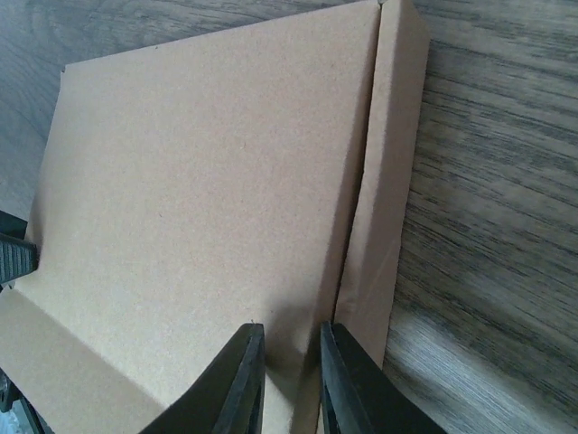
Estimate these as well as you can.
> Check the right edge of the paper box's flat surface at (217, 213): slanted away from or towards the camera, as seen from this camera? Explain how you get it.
Normal (right, down, forward): [-0.55, -0.13, -0.83]
Result: Towards the camera
